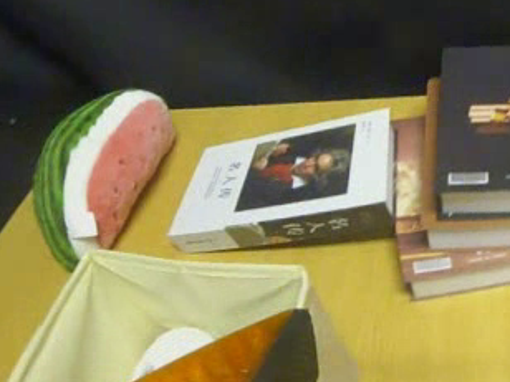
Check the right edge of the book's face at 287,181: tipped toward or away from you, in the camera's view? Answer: toward
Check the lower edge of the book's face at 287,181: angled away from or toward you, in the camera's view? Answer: toward
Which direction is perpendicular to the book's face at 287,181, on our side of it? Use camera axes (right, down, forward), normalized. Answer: x=-0.43, y=-0.68, z=-0.59
